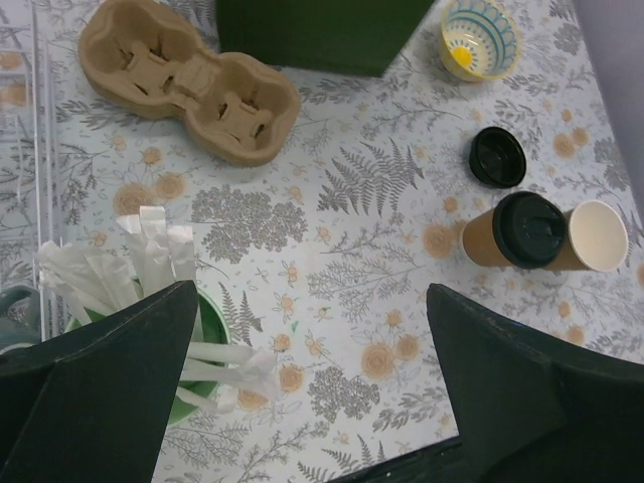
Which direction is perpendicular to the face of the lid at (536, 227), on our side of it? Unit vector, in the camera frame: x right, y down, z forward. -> (0.24, -0.19, -0.95)
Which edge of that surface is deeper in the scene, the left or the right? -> Right
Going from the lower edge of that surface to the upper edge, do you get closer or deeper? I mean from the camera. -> Deeper
